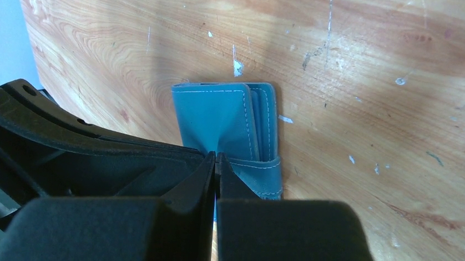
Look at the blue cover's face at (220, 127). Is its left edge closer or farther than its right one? farther
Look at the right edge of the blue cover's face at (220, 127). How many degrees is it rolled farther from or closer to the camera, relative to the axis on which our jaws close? closer to the camera by 38 degrees
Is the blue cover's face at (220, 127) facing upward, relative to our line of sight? no
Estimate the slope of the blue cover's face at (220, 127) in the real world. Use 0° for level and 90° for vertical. 3 degrees
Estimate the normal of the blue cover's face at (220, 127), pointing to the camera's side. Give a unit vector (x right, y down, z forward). [-0.60, 0.31, -0.73]
